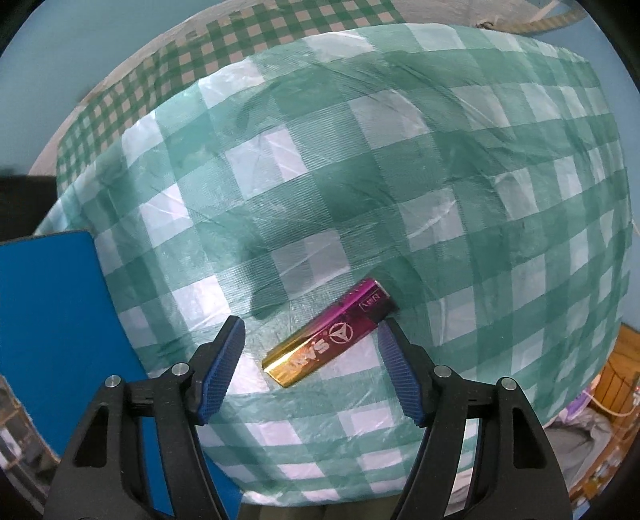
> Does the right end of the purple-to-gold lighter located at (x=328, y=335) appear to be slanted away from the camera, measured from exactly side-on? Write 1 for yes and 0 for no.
0
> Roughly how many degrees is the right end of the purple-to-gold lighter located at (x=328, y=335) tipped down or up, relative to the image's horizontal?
36° up
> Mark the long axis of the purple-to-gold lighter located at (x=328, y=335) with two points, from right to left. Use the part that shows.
(x=385, y=290) and (x=268, y=376)
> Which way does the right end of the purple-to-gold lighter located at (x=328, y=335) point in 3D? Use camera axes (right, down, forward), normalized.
(0.75, -0.64, -0.14)
